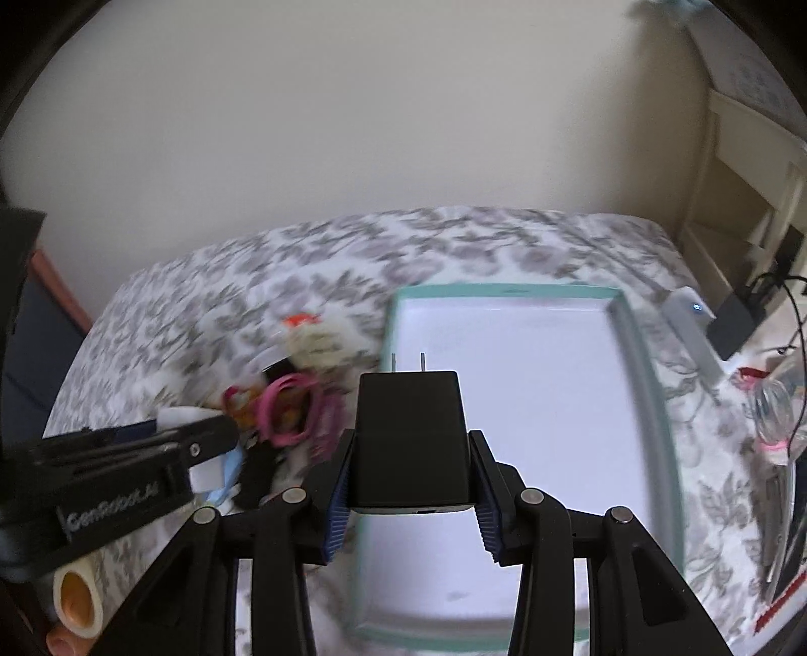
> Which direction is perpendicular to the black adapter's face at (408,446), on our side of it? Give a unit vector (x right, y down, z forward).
[-0.02, -0.64, -0.76]
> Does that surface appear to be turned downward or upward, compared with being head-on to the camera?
Upward
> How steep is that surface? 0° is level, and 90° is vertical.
8°
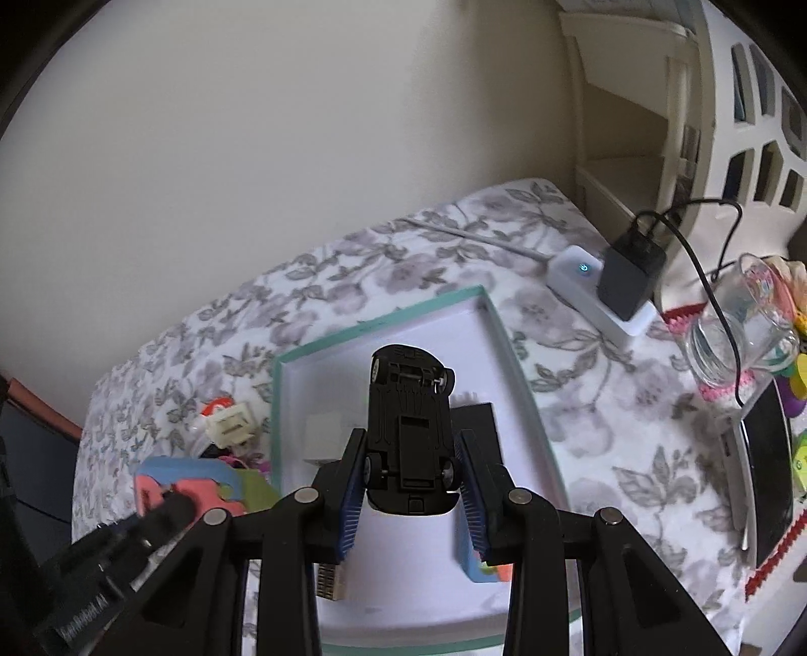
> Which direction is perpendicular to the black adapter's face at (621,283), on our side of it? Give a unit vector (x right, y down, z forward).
[-0.81, 0.59, -0.06]
